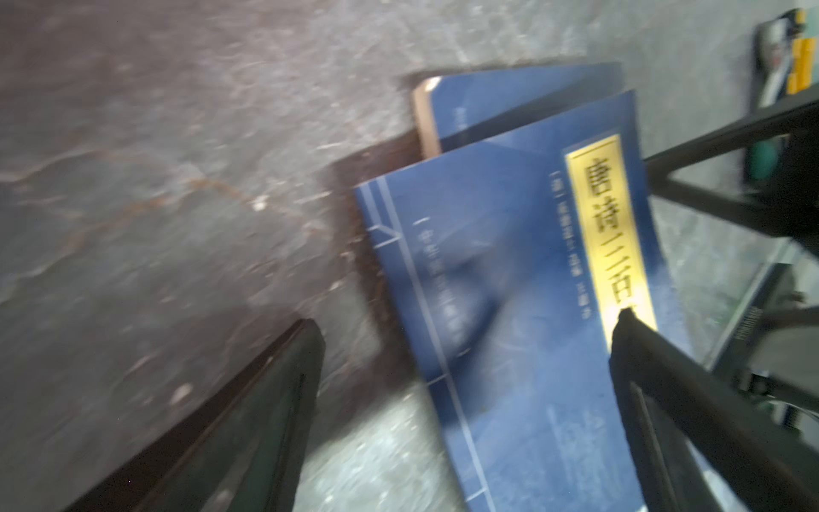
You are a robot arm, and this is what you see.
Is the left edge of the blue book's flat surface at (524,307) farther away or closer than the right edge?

Closer.

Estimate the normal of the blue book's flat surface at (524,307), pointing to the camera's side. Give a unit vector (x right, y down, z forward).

x=0.32, y=0.04, z=-0.95

